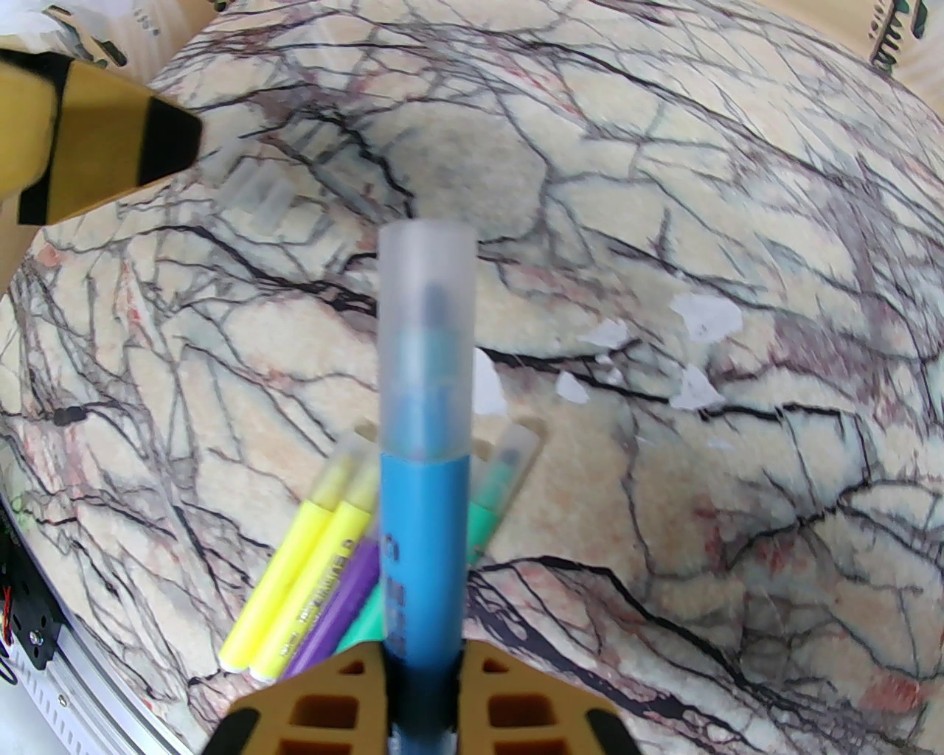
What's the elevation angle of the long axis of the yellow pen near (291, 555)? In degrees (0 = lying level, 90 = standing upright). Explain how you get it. Ends: lower (227, 671); upper (359, 435)
Axis, upper to lower (right, down, forward): [-0.47, 0.85, -0.23]
Up: [-0.16, -0.31, -0.94]
Result: 2 deg
